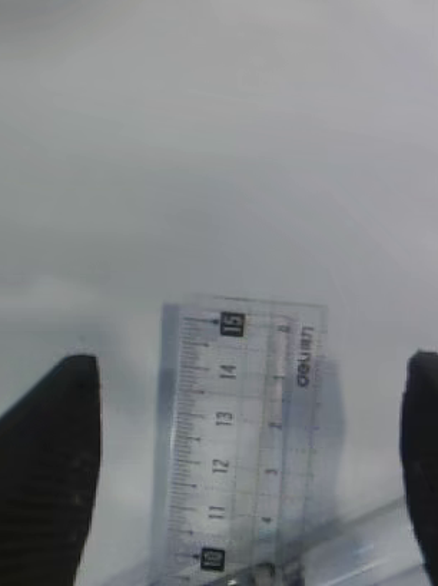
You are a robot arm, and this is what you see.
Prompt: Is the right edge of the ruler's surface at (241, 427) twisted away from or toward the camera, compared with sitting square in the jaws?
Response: Toward.

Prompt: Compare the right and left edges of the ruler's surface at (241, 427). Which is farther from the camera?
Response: Left.

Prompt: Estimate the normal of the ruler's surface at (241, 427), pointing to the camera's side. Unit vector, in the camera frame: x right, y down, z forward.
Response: [-0.18, 0.05, -0.98]

